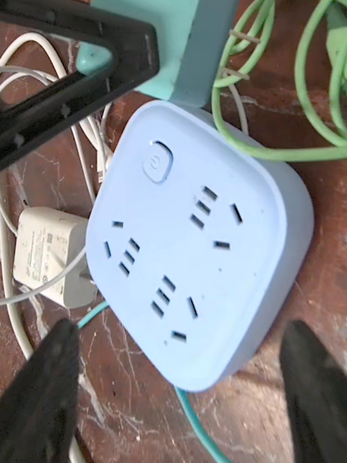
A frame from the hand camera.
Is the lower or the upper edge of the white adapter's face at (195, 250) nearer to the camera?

Upper.

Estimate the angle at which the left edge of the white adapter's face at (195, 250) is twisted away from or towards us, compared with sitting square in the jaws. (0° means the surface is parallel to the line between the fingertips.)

40 deg away.

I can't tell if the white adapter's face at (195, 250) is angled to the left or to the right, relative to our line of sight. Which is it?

Left.

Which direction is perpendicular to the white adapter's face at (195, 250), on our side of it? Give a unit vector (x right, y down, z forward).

(-0.64, 0.08, -0.77)

